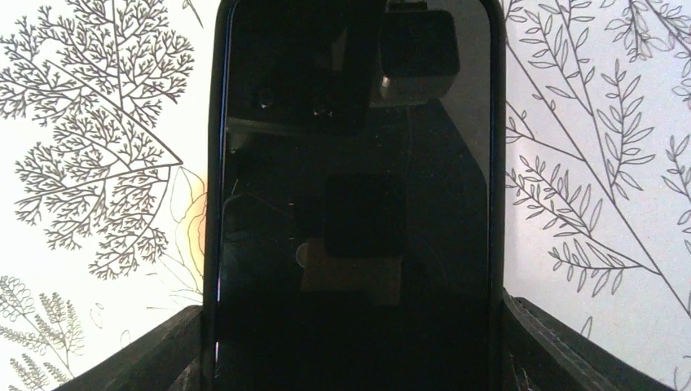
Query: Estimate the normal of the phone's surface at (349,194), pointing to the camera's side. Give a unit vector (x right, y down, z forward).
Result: [0.02, -0.02, -1.00]
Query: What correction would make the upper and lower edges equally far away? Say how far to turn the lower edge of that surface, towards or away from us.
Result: turn it 2° away from us
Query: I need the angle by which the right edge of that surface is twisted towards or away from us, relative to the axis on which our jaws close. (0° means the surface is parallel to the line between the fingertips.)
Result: 3° away
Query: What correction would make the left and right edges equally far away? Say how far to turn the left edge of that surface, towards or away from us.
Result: turn it 2° away from us
